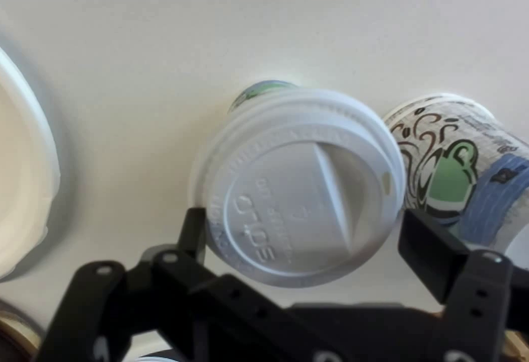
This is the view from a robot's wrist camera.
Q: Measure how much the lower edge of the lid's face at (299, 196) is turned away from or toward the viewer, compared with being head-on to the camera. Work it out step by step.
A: Normal (right, down, forward): [0.12, 0.41, -0.90]
Result: 27° away
